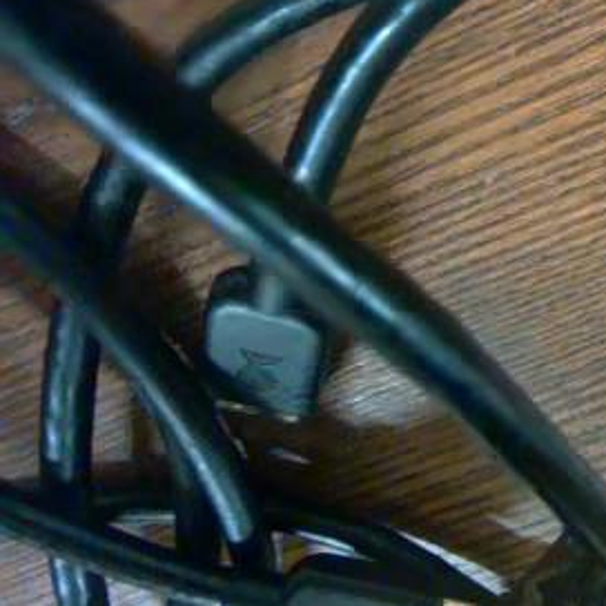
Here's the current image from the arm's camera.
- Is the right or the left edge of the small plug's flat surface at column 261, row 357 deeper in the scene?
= left
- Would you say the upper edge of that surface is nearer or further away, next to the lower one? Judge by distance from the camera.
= nearer
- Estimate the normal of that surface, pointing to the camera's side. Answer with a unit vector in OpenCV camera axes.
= [-0.32, 0.59, -0.74]
